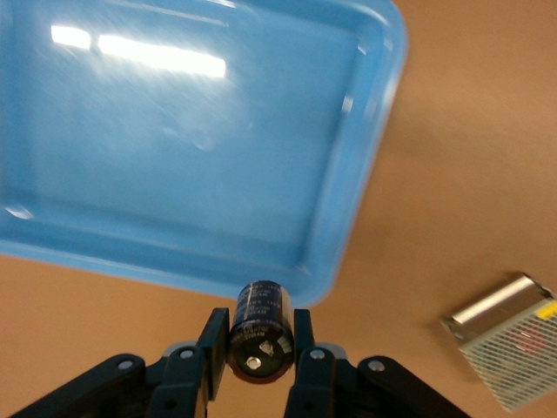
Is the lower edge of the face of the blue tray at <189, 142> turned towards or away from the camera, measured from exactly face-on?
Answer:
Away from the camera
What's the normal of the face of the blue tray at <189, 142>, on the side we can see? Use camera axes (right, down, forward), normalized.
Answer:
x=0.01, y=0.32, z=-0.95
